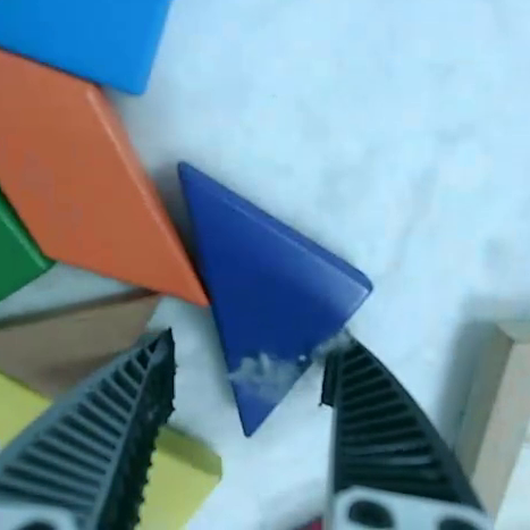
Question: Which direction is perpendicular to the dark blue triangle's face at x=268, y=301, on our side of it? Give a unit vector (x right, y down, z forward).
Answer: x=0.04, y=0.42, z=-0.90

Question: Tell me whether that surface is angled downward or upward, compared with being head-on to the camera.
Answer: Downward.

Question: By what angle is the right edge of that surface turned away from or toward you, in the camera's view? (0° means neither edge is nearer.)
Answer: Away from me by 3 deg.

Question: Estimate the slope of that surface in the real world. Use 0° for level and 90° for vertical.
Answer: 5 deg.

